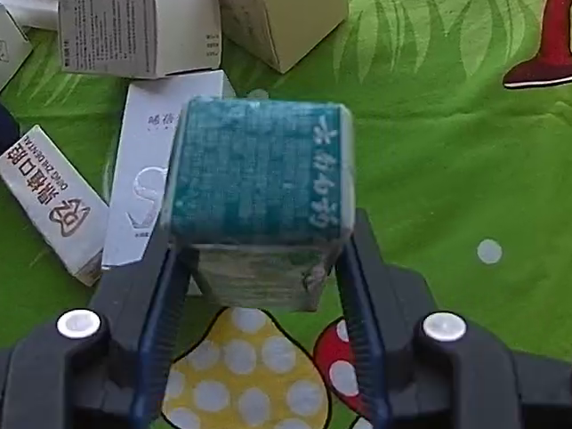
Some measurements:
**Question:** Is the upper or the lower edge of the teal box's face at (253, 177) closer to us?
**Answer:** the lower edge

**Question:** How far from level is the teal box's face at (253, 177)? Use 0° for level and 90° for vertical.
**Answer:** 12°

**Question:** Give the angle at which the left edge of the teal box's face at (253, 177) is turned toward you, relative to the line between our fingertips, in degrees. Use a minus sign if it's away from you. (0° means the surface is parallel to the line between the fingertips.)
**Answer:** -5

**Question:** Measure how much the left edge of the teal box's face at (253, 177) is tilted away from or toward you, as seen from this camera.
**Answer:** away from me by 6°

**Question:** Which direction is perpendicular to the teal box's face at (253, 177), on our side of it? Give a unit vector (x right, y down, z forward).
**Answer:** [-0.05, -0.22, -0.97]

